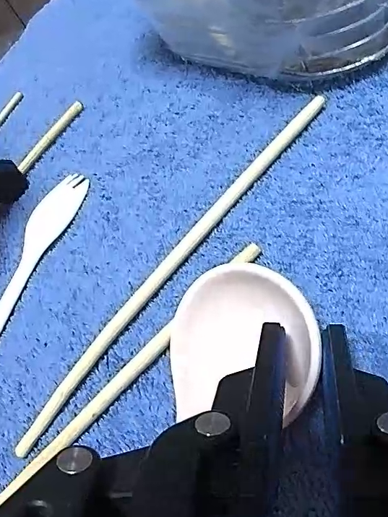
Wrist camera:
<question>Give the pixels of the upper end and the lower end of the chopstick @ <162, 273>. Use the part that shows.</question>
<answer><323, 98> and <15, 454></answer>
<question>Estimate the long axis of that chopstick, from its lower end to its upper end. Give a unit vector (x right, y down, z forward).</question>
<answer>[0.66, -0.75, 0.04]</answer>
